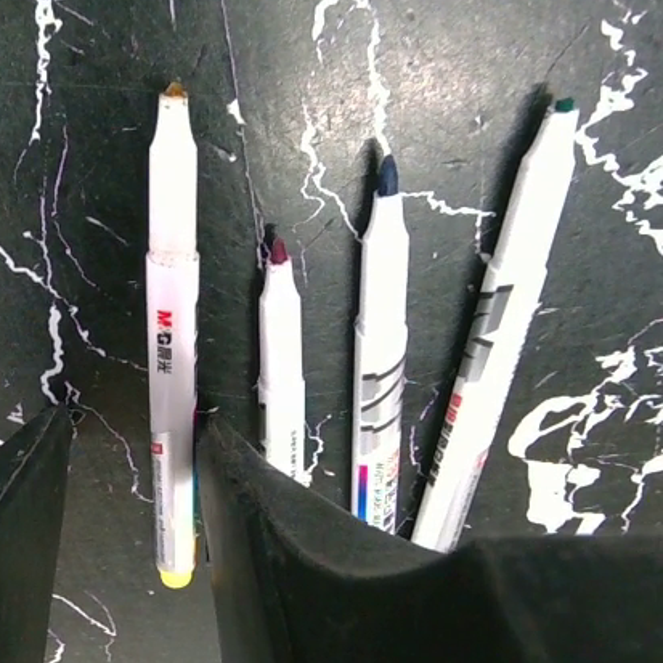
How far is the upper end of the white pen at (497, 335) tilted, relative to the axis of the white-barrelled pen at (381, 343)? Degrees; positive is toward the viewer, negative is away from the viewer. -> -2
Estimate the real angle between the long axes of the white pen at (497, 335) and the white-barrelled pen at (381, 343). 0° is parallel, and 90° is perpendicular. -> 6 deg
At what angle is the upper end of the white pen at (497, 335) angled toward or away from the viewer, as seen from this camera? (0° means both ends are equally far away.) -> toward by 33 deg
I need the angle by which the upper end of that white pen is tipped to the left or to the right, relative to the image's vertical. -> right by 17 deg
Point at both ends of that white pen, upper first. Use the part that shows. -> (568, 100) and (430, 548)
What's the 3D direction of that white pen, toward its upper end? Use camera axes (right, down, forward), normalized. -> [0.11, -0.84, -0.53]
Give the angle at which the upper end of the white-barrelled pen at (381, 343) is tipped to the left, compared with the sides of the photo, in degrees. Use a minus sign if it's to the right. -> -3
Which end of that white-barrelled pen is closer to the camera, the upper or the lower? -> upper
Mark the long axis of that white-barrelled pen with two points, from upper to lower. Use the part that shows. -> (391, 156) and (370, 528)
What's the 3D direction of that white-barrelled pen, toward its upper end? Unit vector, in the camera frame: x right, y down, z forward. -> [0.00, -0.85, -0.53]
